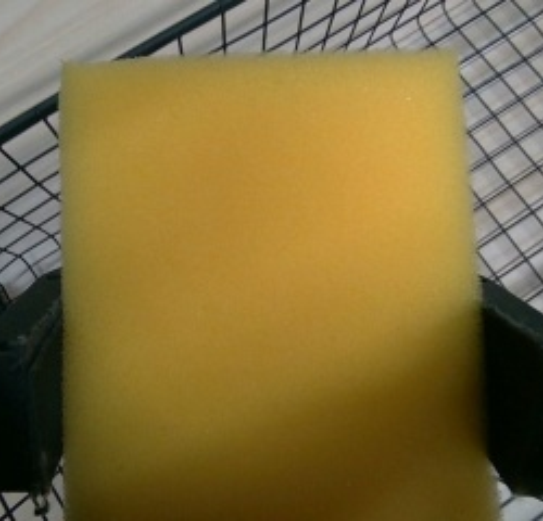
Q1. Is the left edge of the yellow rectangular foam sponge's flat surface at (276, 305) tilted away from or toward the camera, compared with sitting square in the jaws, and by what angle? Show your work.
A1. Normal (right, down, forward): x=0.14, y=-0.04, z=-0.99
Line between the fingertips: x=0.99, y=0.00, z=0.11
Result: 2° toward

